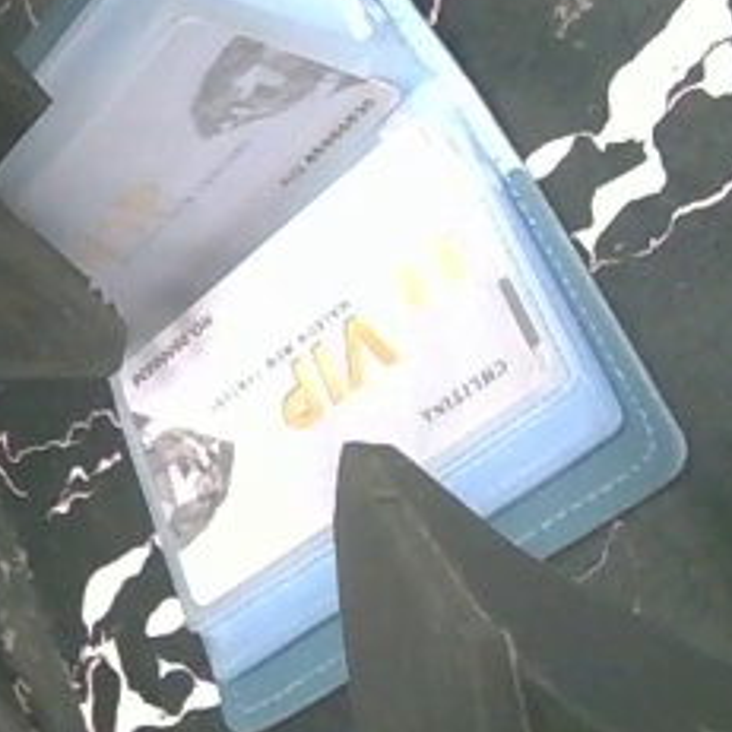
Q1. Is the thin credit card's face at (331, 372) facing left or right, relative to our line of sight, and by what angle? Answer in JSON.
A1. {"direction": "left", "degrees": 37}

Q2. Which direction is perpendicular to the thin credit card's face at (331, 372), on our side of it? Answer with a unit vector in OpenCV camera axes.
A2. (-0.58, -0.06, -0.81)

